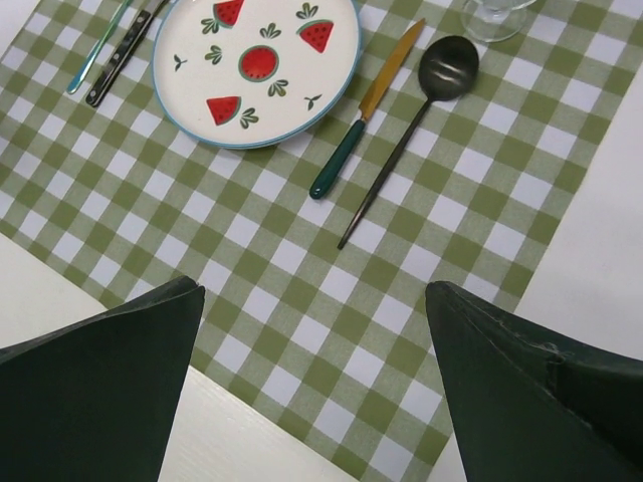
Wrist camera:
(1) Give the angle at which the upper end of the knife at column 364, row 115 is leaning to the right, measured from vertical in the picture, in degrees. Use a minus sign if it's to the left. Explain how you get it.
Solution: Ends: upper column 420, row 17; lower column 315, row 199
Result: 30
